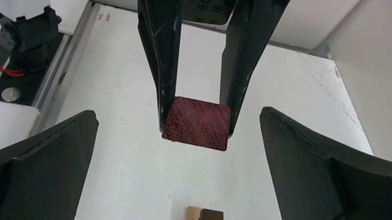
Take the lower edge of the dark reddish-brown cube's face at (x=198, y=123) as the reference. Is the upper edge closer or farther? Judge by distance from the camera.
Farther
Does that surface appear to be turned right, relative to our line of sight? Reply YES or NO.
YES
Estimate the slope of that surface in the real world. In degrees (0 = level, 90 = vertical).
12°
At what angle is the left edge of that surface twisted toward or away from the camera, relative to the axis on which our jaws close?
Toward by 6°
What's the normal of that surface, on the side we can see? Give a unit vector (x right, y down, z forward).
(0.11, -0.64, -0.76)
